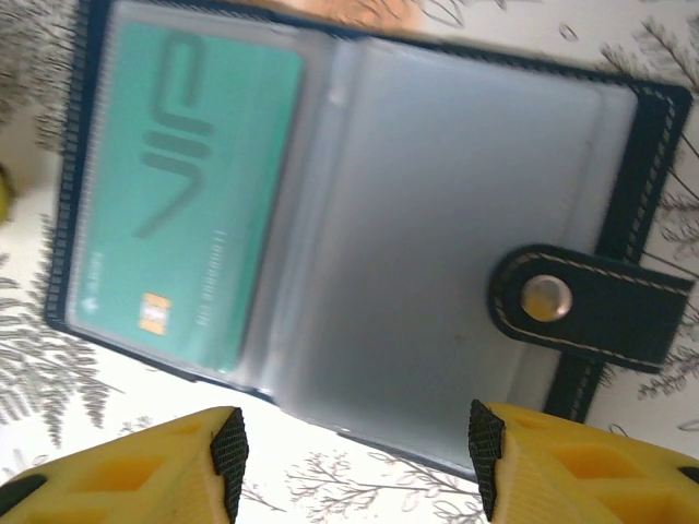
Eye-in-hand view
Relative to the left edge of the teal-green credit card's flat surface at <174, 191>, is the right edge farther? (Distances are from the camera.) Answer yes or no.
no
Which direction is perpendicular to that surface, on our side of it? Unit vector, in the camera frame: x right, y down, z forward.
x=-0.21, y=0.09, z=-0.97
